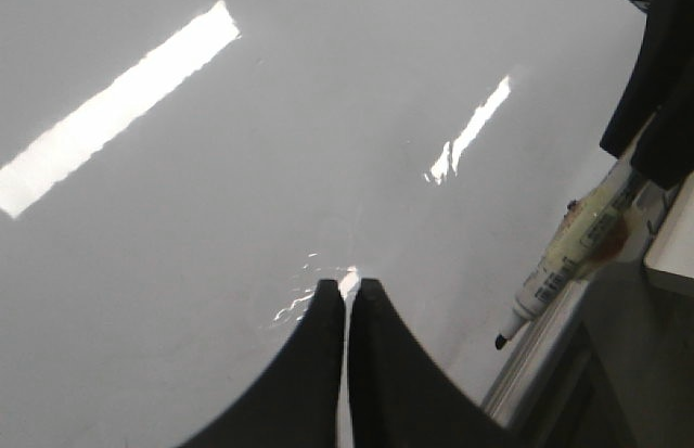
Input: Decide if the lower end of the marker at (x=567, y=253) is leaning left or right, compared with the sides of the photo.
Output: left
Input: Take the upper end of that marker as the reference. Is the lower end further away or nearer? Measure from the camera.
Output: further away
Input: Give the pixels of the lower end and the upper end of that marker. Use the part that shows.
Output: (x=495, y=347) and (x=644, y=154)
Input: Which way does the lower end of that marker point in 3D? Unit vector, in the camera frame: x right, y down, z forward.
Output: x=-0.51, y=0.80, z=0.32
